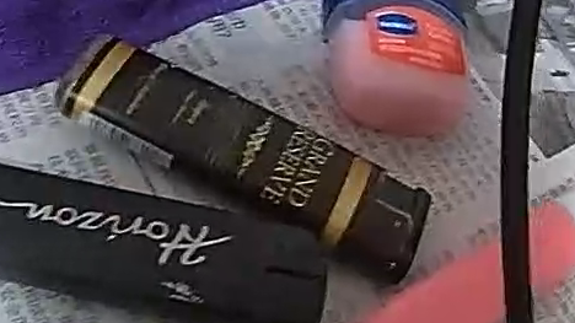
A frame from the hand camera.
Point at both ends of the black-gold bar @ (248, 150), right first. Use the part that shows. (420, 249) and (73, 56)
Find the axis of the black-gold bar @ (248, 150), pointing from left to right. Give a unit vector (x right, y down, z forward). x=0.88, y=0.48, z=-0.01
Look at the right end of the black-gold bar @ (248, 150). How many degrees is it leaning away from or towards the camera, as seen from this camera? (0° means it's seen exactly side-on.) Towards the camera by 4°
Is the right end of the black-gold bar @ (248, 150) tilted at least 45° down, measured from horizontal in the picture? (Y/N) N
